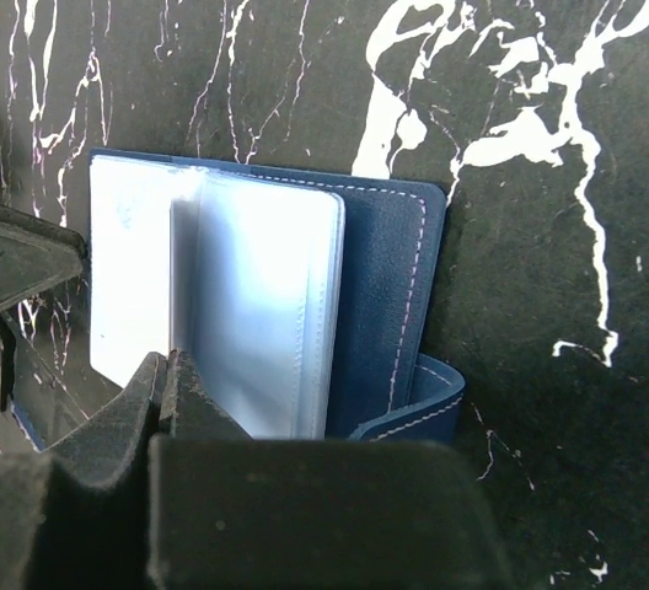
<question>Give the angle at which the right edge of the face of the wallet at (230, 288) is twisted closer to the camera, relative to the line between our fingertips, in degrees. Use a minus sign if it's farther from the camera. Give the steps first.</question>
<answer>Normal (right, down, forward): (-0.65, 0.11, -0.76)
Line between the fingertips: (0.97, 0.00, 0.25)
Result: 55</answer>
